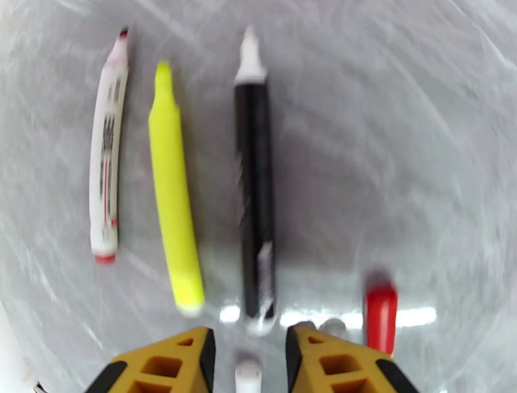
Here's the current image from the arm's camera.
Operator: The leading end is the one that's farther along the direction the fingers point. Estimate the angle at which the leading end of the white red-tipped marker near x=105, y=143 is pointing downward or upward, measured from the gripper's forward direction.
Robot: 72 degrees up
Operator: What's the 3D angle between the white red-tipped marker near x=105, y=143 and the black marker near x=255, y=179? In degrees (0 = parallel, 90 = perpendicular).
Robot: 8 degrees
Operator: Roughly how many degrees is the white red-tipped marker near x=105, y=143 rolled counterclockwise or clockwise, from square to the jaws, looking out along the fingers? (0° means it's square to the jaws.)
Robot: 5 degrees CW
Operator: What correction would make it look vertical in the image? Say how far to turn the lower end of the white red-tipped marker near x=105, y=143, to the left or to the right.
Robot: turn it 5 degrees right
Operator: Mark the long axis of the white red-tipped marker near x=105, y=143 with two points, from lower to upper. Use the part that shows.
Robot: x=106, y=263 and x=126, y=27
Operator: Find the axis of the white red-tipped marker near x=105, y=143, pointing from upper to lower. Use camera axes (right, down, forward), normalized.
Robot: x=-0.10, y=0.99, z=0.14
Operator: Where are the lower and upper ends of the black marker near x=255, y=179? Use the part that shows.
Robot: x=261, y=333 and x=248, y=27
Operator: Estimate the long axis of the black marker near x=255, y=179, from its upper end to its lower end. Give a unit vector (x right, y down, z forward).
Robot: x=0.04, y=1.00, z=0.09
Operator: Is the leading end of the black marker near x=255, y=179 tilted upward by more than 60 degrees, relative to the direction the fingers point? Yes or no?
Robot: yes
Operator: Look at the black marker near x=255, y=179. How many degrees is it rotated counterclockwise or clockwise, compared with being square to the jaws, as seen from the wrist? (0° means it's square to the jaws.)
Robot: 3 degrees CCW
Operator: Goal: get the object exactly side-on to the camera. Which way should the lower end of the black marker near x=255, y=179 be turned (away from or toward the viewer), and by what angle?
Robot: turn it 2 degrees toward the viewer
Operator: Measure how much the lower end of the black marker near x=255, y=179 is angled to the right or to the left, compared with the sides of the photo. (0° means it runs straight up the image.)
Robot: 2 degrees right
